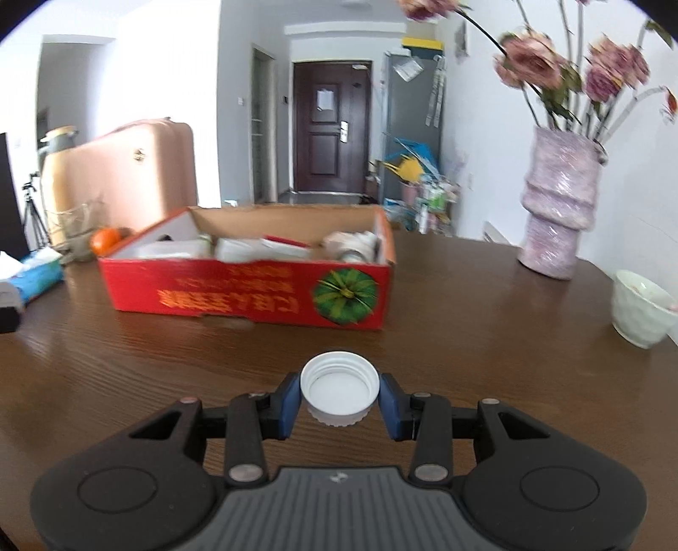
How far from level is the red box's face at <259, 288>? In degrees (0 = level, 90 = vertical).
87 deg

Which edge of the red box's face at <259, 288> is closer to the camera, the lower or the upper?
upper

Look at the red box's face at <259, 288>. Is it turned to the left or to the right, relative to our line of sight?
left

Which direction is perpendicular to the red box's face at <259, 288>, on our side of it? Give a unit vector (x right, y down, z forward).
x=-0.08, y=0.47, z=-0.88

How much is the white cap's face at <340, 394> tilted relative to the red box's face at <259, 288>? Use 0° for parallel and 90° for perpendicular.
83 deg

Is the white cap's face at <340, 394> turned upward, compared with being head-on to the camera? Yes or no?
yes

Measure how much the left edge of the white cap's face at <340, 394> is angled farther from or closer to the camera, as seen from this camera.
closer by 4 deg

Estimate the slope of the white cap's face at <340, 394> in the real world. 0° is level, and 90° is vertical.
11 deg

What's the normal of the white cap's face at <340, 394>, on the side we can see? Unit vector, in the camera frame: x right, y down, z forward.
x=0.05, y=-0.81, z=-0.58

